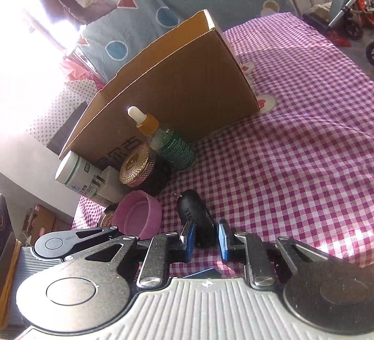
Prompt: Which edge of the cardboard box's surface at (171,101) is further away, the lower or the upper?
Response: The lower edge

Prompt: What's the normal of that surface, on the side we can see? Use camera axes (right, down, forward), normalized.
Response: (-0.02, 0.81, -0.59)

